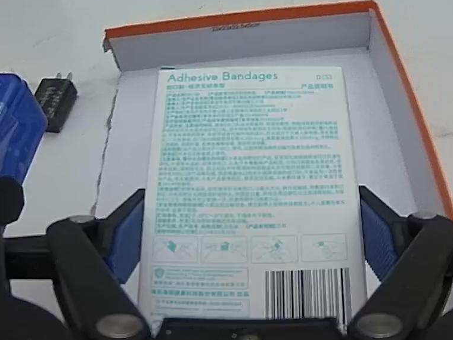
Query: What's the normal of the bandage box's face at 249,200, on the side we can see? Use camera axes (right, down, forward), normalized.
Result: (-0.08, -0.38, -0.92)
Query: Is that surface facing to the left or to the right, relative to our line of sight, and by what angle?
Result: Left by 2 degrees.
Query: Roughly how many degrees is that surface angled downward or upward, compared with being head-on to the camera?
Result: Up by 18 degrees.
